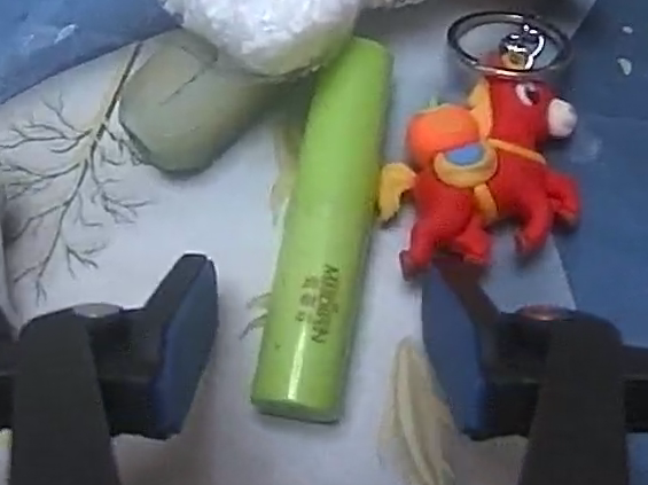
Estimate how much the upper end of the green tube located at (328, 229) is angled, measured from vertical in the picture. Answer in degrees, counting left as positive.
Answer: -10
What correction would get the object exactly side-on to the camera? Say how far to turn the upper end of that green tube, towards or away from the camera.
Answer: Turn it 22 degrees towards the camera.
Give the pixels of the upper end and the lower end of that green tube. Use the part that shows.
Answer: (363, 39) and (292, 418)
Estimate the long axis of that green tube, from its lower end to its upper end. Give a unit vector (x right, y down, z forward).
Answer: x=0.17, y=-0.92, z=0.35
